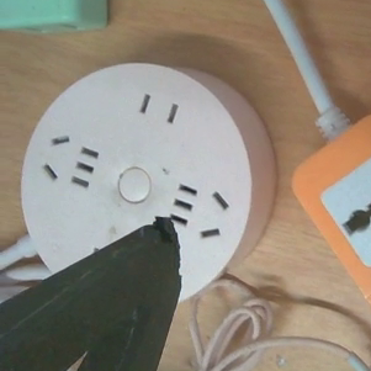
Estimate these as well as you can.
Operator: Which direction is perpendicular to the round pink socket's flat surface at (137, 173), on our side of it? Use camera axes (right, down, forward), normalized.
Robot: x=-0.47, y=0.13, z=-0.87
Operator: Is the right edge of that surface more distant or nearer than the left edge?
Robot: Nearer.
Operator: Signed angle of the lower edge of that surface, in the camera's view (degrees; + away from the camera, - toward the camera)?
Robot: 7
